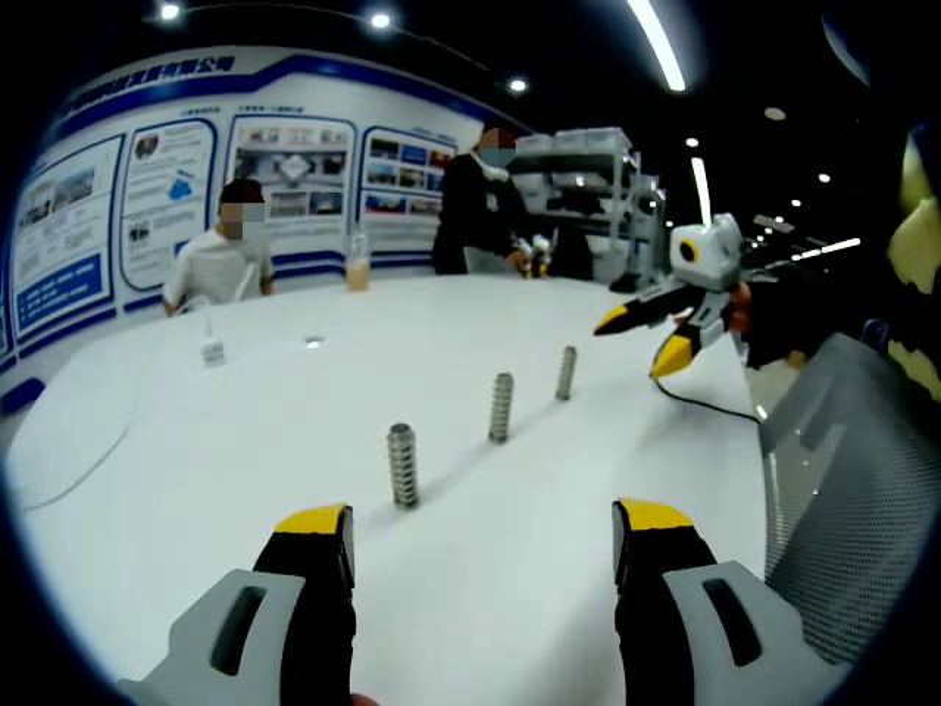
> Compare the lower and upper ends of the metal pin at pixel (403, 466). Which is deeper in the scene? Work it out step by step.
Ends: lower (407, 508); upper (399, 424)
Axis, upper to lower (right, down, forward): [-0.05, 0.94, 0.34]
Result: Lower.
